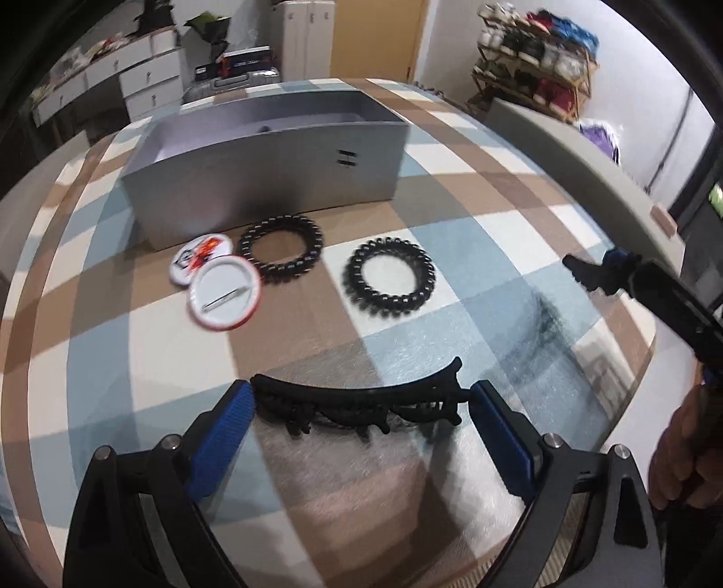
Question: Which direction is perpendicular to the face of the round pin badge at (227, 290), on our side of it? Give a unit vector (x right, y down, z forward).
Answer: (0.17, -0.35, -0.92)

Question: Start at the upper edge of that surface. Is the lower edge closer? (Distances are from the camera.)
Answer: yes

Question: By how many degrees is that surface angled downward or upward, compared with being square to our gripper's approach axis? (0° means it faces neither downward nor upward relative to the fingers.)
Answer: up by 33°

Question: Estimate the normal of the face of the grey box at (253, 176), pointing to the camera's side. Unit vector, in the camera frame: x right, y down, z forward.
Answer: (0.36, 0.78, -0.51)

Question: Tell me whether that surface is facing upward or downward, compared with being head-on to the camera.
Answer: down

